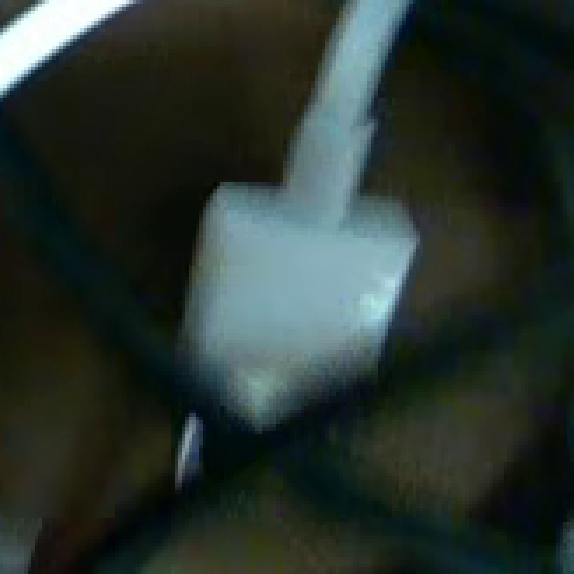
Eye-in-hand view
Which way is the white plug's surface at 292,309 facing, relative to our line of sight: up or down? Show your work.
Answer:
Normal (right, down, forward): (0.20, 0.32, -0.92)
Result: down
